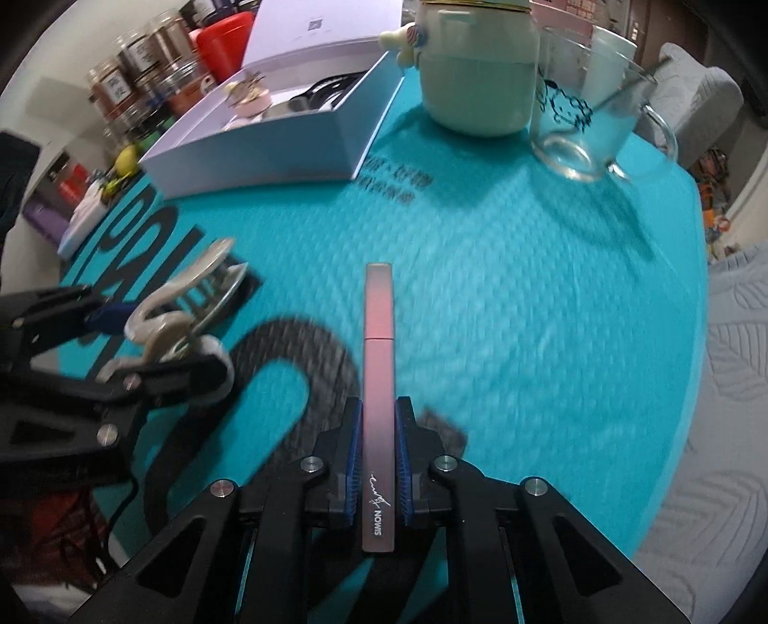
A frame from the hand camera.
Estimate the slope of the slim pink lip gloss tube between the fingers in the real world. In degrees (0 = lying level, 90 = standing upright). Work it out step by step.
Ends: upper (379,263); lower (380,553)
Axis, lower to upper (right, down, forward): x=-0.01, y=-0.88, z=0.48
Up: x=-0.12, y=-0.43, z=-0.89
Result: 3 degrees
